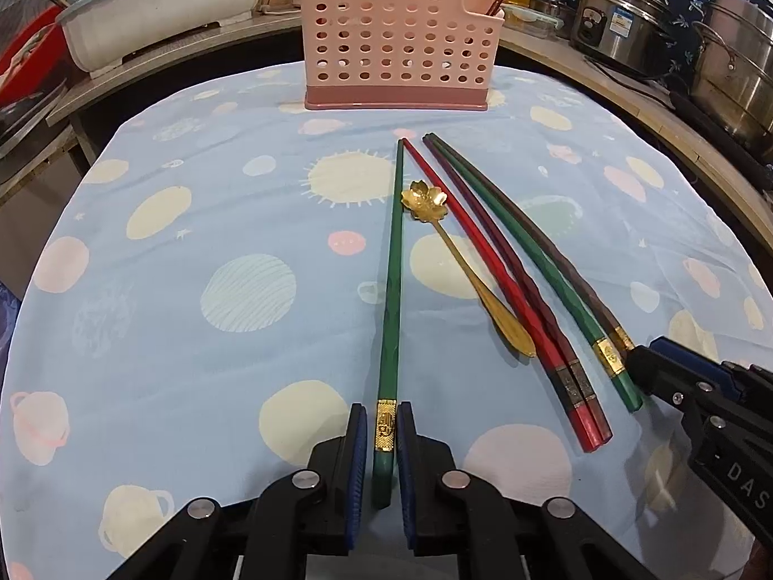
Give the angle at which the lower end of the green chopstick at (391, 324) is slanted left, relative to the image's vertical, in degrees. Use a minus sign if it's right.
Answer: 3
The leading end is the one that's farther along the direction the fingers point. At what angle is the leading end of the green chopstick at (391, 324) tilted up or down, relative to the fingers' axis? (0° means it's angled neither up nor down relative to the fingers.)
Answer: 42 deg up
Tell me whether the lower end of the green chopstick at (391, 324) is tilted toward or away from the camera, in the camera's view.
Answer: toward
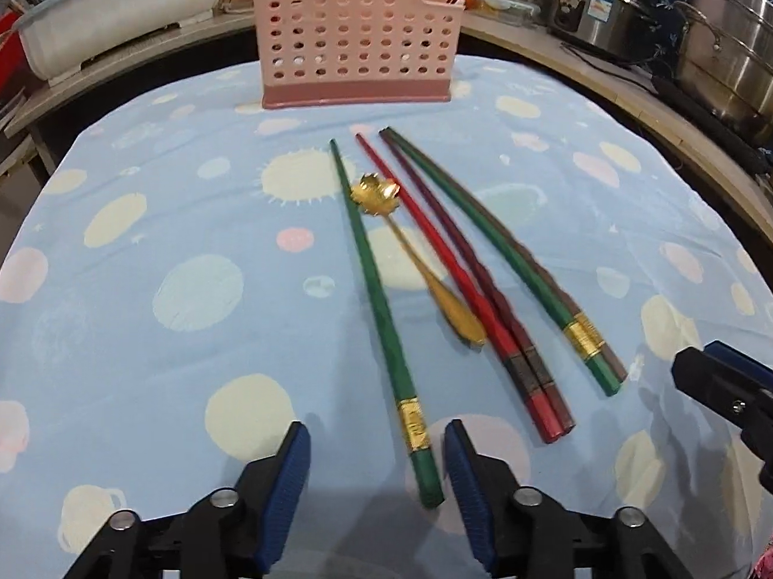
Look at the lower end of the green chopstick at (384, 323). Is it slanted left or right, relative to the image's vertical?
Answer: right
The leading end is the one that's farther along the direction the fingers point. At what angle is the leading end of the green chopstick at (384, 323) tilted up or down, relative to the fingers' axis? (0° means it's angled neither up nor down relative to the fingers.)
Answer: 42 deg up
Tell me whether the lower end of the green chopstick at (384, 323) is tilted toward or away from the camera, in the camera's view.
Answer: toward
